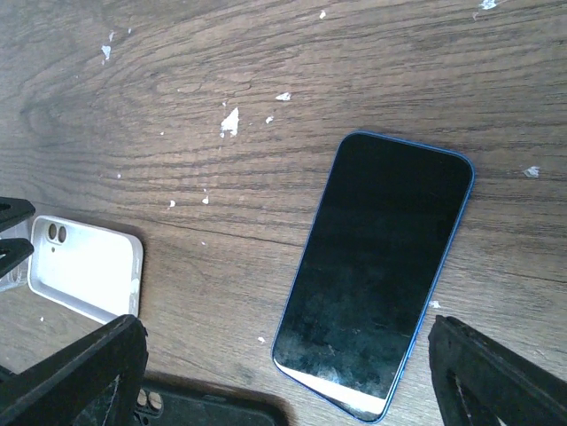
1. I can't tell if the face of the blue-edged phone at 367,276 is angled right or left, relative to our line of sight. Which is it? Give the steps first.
Normal (right, down, forward): (-0.46, -0.05, -0.89)
Result: Left.
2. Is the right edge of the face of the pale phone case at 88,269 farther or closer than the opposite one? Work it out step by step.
Normal (right, down, forward): (-0.47, -0.02, -0.88)
Result: Closer.
